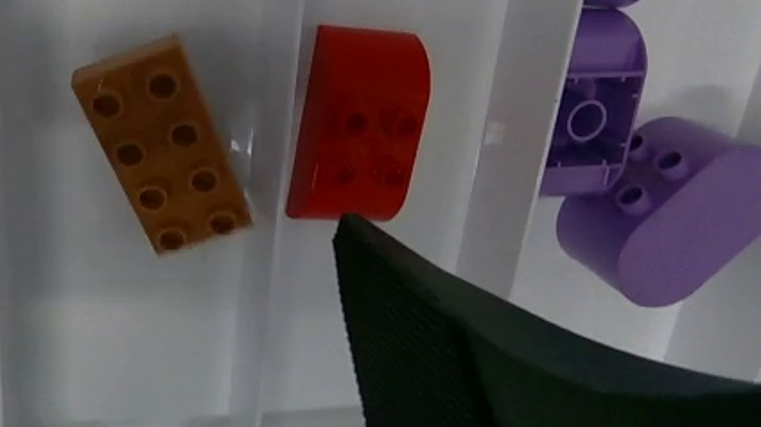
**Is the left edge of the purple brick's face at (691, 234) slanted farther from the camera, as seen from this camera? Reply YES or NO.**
NO

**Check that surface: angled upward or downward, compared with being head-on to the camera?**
Down

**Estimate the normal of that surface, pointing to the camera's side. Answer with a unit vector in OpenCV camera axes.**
x=0.36, y=0.44, z=-0.82

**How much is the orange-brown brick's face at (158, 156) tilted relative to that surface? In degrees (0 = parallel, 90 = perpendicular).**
1°

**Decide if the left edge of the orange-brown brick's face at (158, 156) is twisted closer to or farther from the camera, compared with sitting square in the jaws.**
Closer

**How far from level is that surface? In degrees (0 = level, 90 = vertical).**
0°

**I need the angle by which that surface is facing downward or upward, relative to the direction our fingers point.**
Up by 30°

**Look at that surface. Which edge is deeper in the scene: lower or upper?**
Lower

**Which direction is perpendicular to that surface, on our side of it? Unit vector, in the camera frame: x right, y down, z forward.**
x=0.37, y=0.43, z=-0.82

